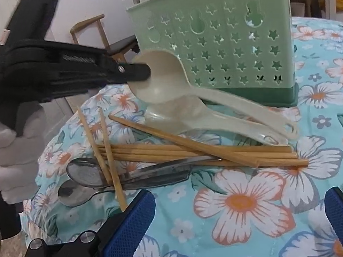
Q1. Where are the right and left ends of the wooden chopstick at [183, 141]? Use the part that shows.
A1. [259, 164] and [108, 116]

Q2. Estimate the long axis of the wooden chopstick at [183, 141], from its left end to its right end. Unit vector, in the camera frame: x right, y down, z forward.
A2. [0.68, 0.19, -0.70]

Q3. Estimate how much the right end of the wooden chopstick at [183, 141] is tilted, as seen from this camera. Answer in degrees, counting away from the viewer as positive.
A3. -48

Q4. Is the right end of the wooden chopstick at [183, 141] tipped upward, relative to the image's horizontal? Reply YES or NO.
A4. NO

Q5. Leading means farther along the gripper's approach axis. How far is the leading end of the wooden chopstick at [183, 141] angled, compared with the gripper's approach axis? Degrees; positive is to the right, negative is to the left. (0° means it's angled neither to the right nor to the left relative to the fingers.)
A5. -61

